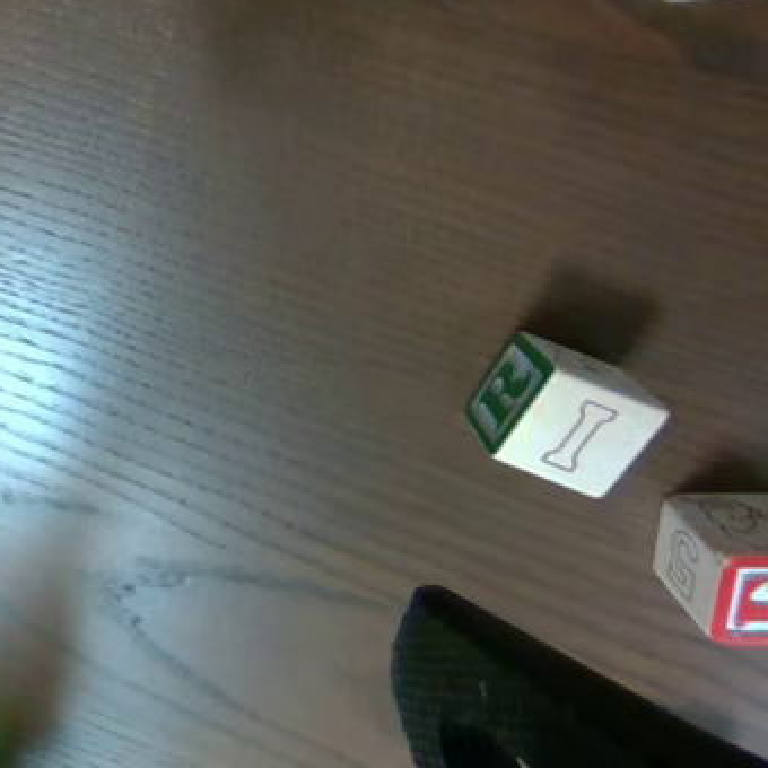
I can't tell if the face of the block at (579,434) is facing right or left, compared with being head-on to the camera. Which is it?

Right.

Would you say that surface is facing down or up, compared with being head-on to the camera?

Down.

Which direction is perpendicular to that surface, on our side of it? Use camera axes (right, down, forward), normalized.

(0.14, 0.42, -0.89)

